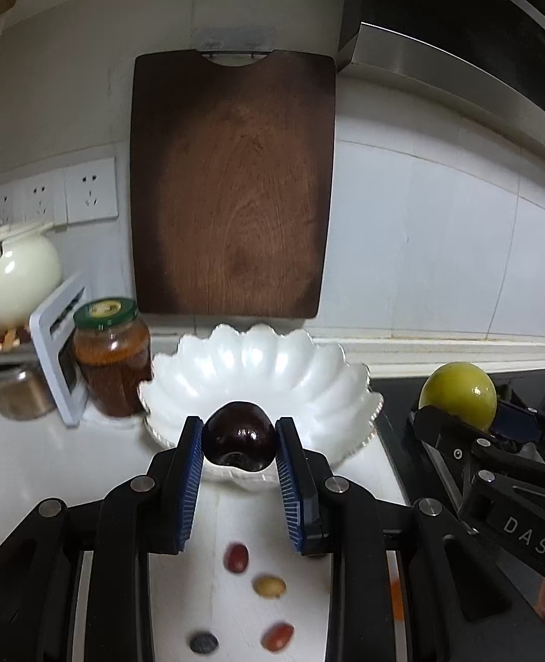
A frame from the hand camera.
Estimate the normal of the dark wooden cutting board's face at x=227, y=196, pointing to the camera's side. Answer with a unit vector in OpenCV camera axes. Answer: [0.08, 0.45, -0.89]
